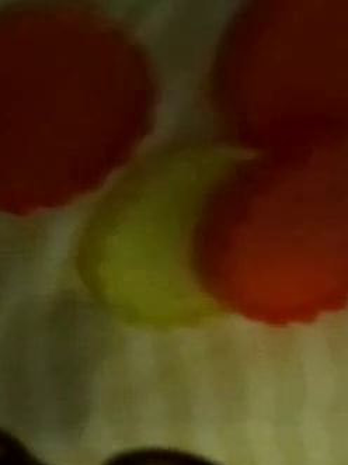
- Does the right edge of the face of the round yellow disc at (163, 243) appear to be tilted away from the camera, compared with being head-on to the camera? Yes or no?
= Yes
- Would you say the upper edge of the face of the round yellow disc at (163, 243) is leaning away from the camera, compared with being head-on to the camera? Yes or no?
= No
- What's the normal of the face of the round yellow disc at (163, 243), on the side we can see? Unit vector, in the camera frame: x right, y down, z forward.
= (0.46, 0.36, -0.81)
